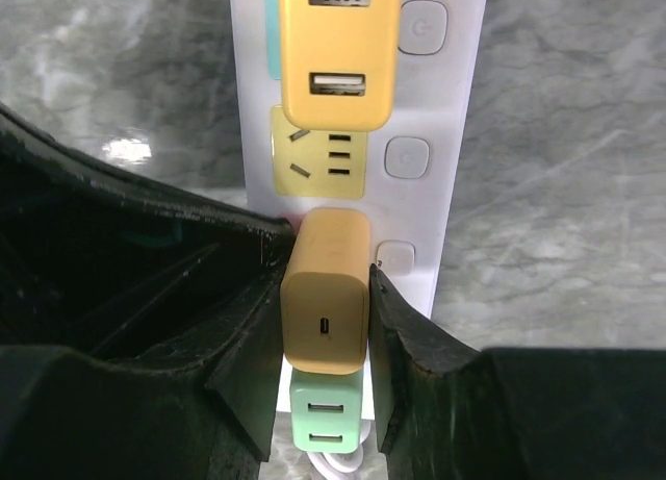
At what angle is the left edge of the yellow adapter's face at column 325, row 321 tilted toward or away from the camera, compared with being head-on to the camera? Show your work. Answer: Normal (right, down, forward): (-0.07, 0.45, -0.89)
Result: away by 6°
